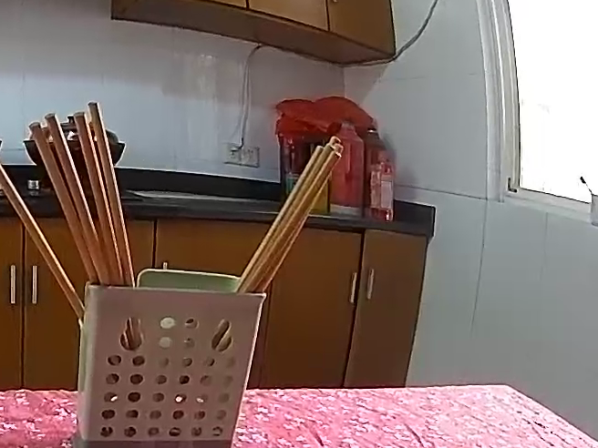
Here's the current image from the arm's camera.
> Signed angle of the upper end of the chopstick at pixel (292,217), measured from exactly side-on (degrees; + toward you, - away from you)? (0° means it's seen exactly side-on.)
-2
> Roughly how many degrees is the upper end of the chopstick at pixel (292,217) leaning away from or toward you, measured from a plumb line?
Away from me by 5°
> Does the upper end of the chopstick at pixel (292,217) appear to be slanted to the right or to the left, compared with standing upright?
To the right
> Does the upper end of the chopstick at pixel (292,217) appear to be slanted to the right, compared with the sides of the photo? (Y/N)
Y
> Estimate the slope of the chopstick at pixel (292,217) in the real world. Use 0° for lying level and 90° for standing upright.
65°
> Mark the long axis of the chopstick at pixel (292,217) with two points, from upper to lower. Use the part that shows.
(334,138) and (246,294)
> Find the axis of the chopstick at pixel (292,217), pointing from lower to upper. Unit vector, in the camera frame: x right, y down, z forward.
x=0.53, y=-0.85, z=0.03
